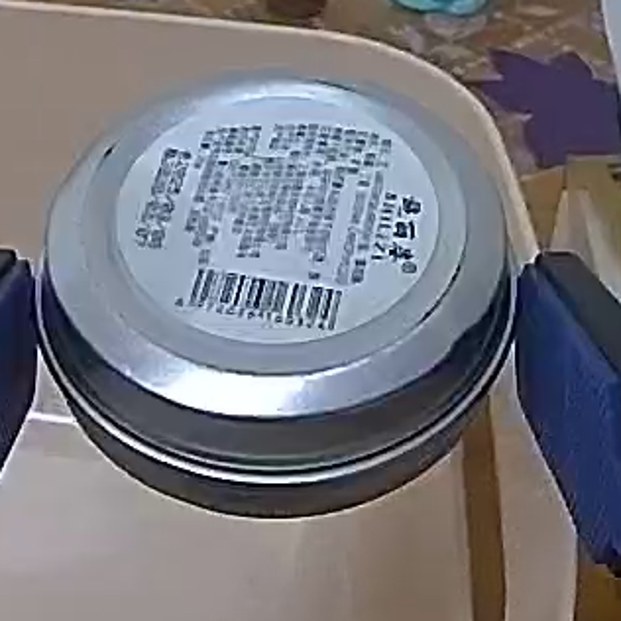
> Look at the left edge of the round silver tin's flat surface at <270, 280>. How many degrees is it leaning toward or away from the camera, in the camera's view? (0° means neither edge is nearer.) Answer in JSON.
{"direction": "away", "degrees": 3}
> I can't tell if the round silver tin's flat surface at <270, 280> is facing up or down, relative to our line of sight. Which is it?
Up.
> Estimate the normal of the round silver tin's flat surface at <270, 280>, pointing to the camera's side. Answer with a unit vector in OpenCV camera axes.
x=-0.02, y=-0.50, z=-0.86
